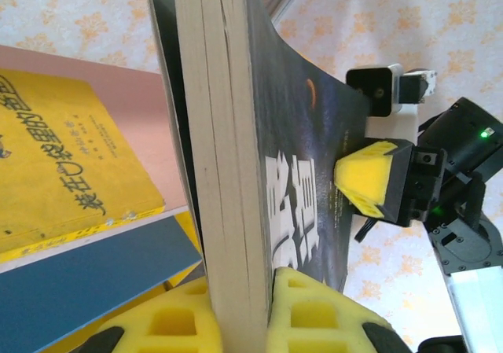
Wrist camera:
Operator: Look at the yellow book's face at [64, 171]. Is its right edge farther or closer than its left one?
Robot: Farther
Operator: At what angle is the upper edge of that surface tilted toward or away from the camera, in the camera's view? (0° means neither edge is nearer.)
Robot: Away by 40 deg
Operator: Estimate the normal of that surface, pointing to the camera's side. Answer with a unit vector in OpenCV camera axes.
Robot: x=0.64, y=-0.60, z=-0.47
